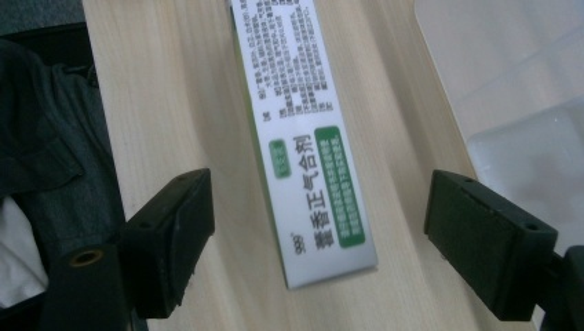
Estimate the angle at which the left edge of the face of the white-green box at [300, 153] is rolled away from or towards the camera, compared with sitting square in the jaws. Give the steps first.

Normal (right, down, forward): x=0.11, y=-0.16, z=-0.98
Line between the fingertips: x=1.00, y=0.01, z=0.01
Result: 6 degrees towards.

